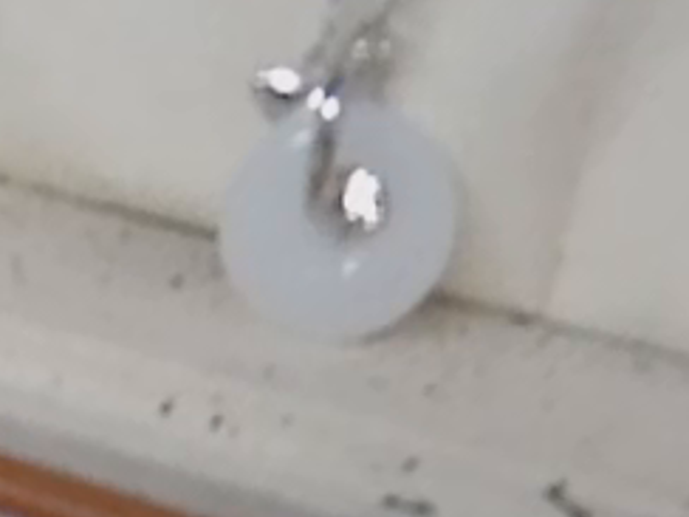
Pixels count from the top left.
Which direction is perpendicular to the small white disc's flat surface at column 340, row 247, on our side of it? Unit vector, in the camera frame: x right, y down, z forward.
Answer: [-0.12, 0.16, -0.98]
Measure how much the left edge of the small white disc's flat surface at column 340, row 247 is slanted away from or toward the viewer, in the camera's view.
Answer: 7 degrees away from the viewer
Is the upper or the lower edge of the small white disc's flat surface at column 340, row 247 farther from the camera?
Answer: the lower edge
